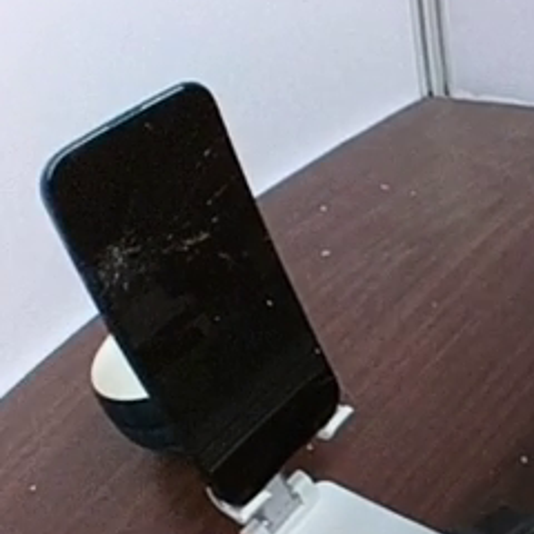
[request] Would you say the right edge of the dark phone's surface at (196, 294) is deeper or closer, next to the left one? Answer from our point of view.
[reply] deeper
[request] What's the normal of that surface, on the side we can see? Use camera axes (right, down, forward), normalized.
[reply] (0.54, 0.02, -0.84)
